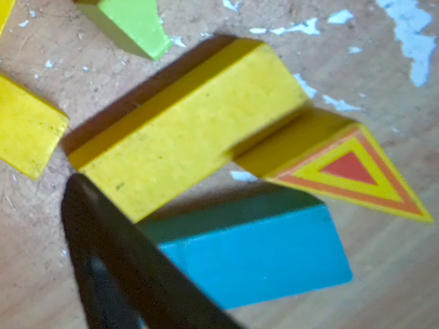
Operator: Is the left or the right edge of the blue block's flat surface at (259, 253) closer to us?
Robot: Left.
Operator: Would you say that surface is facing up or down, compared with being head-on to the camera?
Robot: Down.
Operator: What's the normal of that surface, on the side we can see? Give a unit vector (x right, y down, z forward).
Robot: x=0.48, y=0.30, z=-0.82
